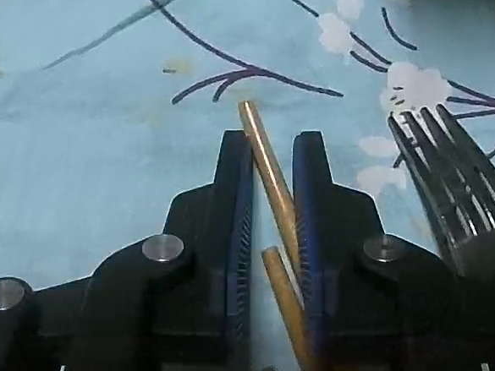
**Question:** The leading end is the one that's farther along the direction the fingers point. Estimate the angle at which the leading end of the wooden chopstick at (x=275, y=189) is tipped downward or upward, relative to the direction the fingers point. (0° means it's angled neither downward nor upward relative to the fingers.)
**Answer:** Up by 49°.

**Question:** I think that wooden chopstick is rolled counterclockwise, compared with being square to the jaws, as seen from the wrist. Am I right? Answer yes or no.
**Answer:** Yes.

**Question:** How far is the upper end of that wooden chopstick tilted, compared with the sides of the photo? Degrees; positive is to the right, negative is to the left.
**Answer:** -18

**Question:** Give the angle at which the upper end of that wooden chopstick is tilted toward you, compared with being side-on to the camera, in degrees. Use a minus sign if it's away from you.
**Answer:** -6

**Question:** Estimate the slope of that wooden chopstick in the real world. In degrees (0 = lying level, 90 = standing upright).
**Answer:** 1°.

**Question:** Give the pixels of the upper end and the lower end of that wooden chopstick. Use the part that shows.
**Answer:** (x=247, y=99) and (x=304, y=278)

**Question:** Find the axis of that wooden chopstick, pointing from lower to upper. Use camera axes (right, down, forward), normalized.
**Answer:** (-0.28, -0.95, 0.12)

